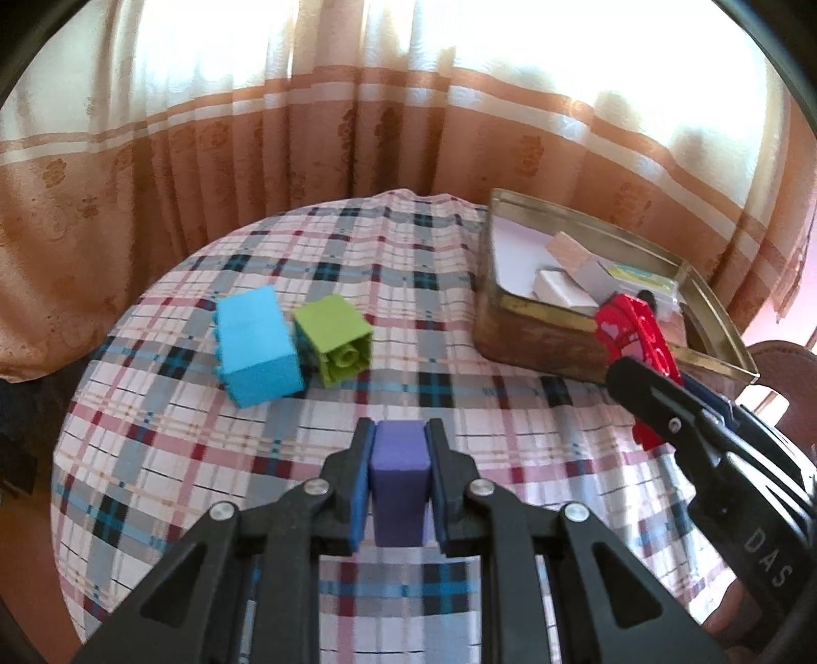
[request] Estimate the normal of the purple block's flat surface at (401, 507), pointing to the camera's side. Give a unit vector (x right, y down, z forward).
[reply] [0.06, 0.27, -0.96]
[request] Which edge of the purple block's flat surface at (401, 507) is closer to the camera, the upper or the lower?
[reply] the upper edge
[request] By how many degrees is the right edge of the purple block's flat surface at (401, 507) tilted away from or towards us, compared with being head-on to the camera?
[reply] 3° away from us
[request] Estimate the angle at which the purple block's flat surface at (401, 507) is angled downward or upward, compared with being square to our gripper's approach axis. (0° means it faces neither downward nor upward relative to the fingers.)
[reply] 4° downward
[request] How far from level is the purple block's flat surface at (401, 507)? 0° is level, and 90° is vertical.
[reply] 62°
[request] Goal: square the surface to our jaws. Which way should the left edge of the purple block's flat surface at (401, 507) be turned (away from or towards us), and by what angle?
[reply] turn it 1° away from us
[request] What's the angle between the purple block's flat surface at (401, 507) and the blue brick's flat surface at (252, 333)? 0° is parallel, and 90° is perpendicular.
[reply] 61°
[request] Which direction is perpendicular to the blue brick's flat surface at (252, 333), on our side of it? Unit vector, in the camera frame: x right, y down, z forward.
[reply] [0.12, -0.71, -0.69]
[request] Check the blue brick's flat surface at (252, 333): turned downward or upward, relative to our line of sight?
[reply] upward
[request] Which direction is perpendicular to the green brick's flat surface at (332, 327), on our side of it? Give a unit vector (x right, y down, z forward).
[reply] [0.12, -0.71, -0.69]
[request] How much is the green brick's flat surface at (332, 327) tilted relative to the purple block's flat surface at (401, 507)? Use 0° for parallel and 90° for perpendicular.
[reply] 62°
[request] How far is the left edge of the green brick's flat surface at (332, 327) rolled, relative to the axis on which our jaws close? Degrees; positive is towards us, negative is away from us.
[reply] 5
